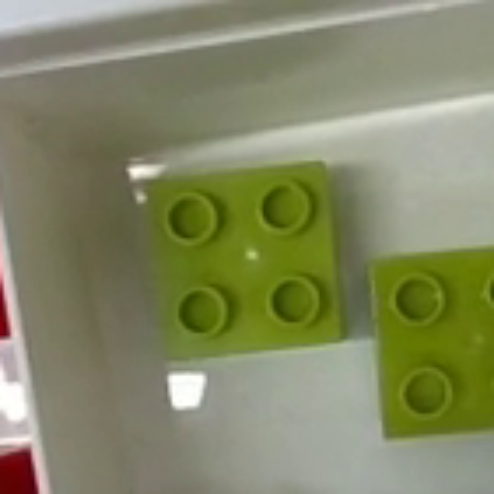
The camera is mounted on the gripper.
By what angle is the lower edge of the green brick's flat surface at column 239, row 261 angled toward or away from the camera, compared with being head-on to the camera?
1 degree away from the camera.
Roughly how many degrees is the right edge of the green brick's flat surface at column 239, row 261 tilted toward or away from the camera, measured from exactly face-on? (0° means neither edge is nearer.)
4 degrees toward the camera.
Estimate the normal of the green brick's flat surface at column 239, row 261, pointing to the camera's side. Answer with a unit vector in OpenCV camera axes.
x=-0.07, y=0.00, z=-1.00
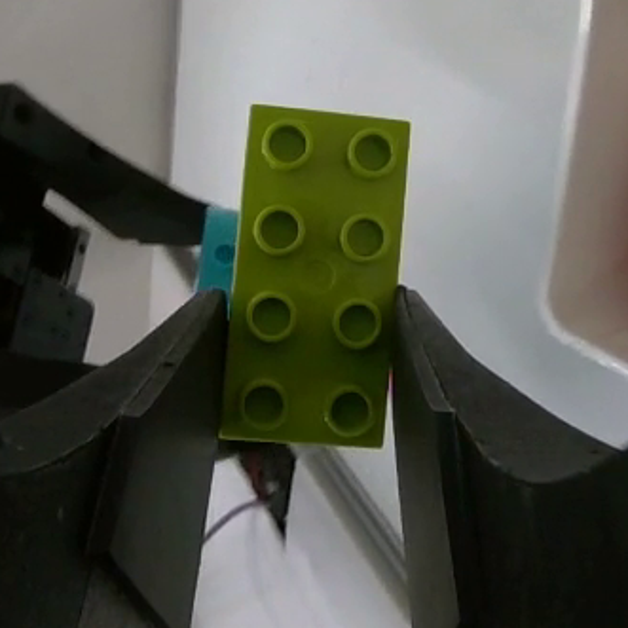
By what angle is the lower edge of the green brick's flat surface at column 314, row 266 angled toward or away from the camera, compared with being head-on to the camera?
3 degrees toward the camera.
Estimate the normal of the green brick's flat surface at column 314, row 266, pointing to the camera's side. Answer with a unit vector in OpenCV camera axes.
x=0.03, y=0.00, z=-1.00
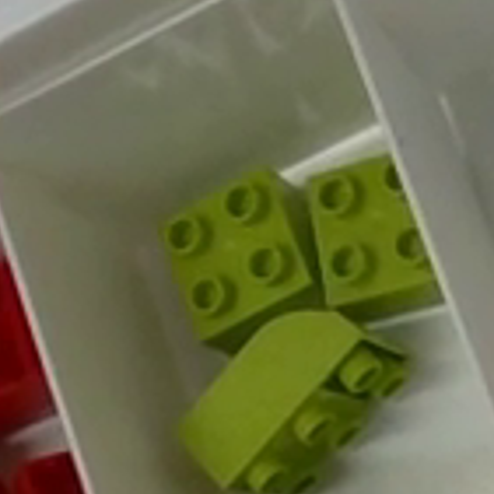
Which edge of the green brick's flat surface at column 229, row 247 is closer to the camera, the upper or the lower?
The lower edge.
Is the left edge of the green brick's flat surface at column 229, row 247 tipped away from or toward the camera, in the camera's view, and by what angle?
27 degrees away from the camera.
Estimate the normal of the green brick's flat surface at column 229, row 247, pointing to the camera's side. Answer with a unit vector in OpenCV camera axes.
x=-0.43, y=-0.22, z=-0.88
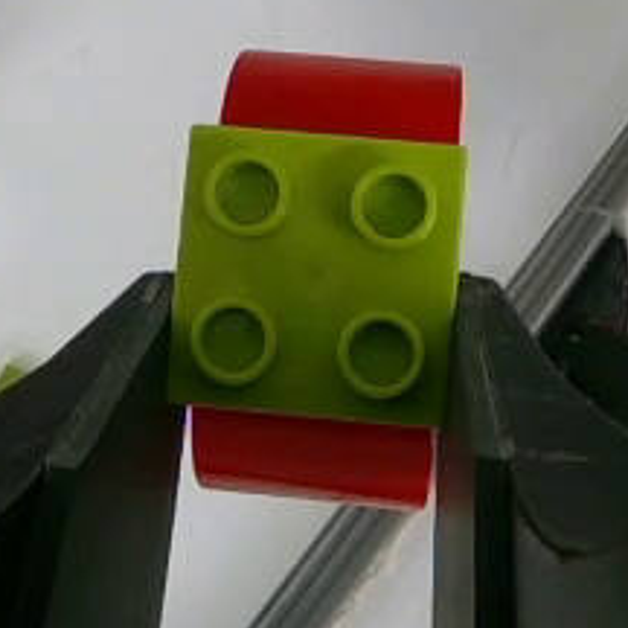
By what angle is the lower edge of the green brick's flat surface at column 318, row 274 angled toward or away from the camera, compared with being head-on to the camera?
0 degrees.
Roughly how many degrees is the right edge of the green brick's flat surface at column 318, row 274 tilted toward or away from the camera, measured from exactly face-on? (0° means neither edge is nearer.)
3 degrees toward the camera.
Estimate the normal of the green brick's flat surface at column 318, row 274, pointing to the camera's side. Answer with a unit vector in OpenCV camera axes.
x=-0.06, y=0.03, z=-1.00
